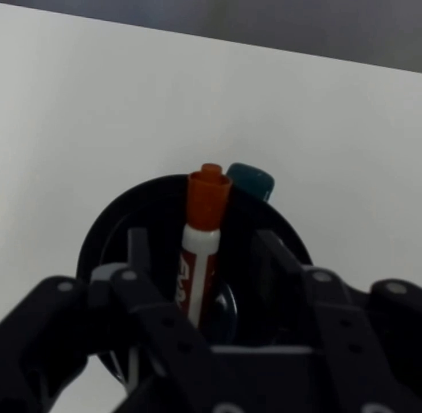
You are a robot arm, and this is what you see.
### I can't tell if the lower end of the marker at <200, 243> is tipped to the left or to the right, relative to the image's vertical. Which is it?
left

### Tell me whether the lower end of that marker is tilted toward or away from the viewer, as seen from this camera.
away

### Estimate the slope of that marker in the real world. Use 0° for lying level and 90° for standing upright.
45°

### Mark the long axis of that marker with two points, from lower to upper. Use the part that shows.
<186, 325> and <213, 163>

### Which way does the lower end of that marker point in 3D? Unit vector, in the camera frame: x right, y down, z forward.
x=-0.16, y=0.93, z=0.33

